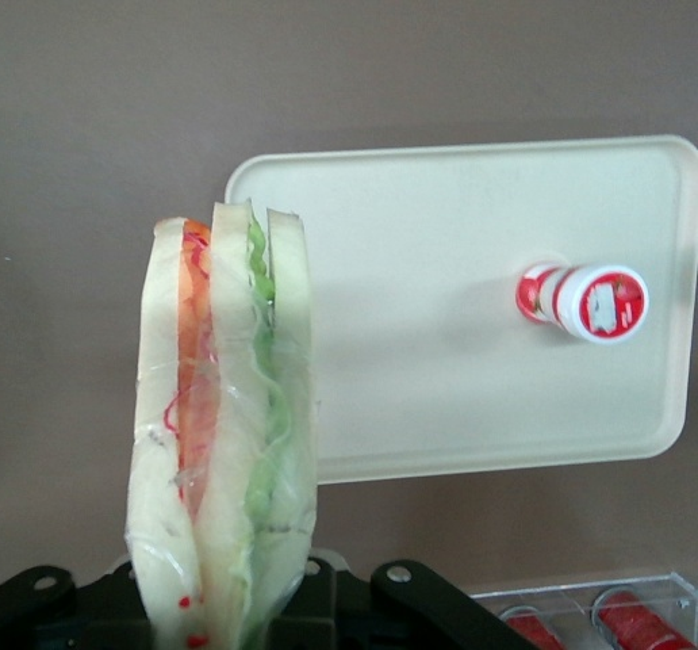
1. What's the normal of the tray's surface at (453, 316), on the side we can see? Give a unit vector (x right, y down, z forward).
(0.21, 0.17, -0.96)
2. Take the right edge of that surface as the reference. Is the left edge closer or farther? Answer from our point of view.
closer
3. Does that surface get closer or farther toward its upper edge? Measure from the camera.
closer
